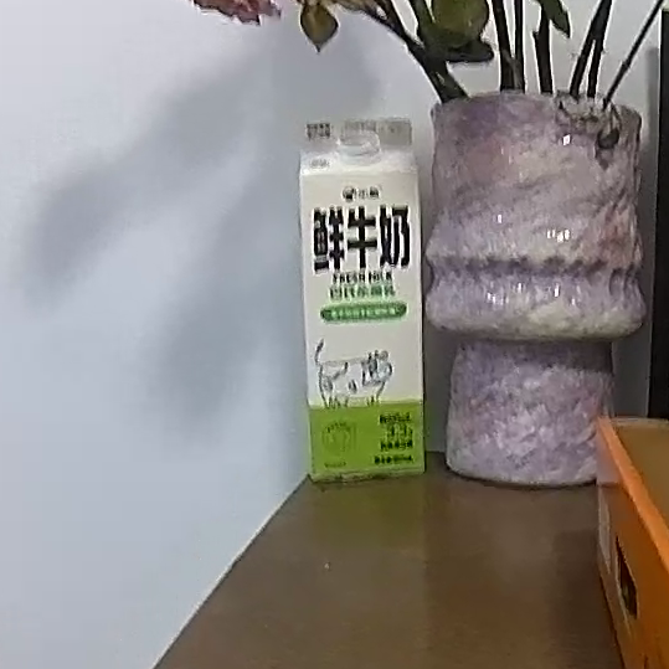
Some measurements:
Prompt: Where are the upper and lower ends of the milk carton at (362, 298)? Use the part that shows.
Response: (360, 120) and (367, 478)

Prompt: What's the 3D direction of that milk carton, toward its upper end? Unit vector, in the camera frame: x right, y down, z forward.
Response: x=-0.04, y=-1.00, z=-0.08

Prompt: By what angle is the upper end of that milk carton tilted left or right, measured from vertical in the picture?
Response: left by 1°

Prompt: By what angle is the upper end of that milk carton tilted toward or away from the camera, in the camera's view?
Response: toward the camera by 3°

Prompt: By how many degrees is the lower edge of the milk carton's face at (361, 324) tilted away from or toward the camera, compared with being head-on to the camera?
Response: away from the camera by 5°

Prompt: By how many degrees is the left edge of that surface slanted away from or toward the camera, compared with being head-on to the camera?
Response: toward the camera by 3°

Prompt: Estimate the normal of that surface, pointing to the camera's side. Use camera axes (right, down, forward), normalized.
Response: x=0.02, y=0.09, z=-1.00

